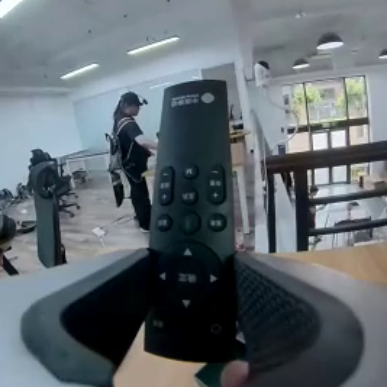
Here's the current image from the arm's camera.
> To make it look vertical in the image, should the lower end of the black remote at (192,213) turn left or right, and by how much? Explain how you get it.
Ends: lower (191,361); upper (193,80)
Result: 0 degrees.
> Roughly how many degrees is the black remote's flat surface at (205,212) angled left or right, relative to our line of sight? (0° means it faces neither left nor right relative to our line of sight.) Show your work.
Normal (right, down, forward): (-0.11, -0.18, -0.98)
Result: 3 degrees left.
